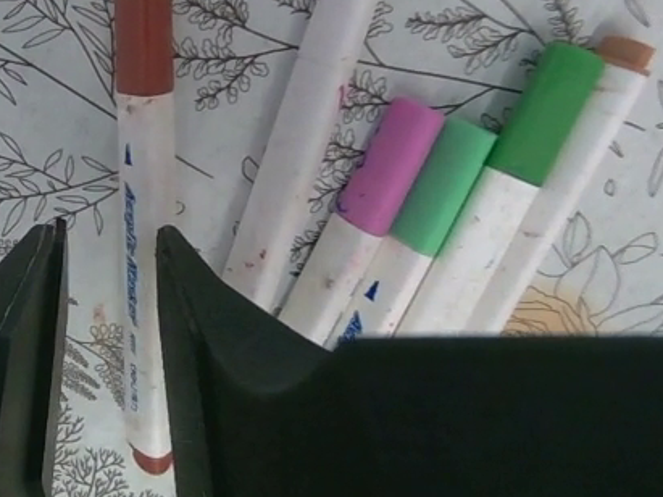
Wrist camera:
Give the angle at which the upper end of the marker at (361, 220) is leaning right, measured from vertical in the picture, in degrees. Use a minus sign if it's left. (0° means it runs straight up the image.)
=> 29
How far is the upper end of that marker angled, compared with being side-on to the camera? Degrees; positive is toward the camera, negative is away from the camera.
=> 7
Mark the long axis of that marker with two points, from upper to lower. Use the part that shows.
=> (424, 104) and (299, 333)
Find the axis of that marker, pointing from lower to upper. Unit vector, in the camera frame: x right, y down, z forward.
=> [0.47, -0.87, -0.17]
